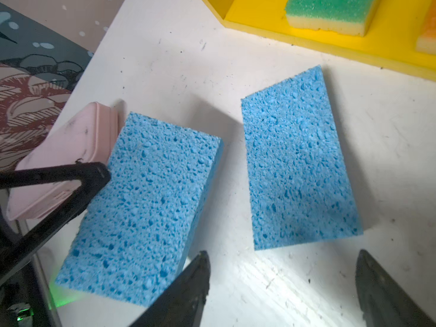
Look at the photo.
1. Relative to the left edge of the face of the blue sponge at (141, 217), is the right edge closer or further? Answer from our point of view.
closer
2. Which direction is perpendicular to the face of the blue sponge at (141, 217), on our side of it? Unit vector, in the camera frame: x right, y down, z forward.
x=-0.27, y=-0.13, z=-0.95
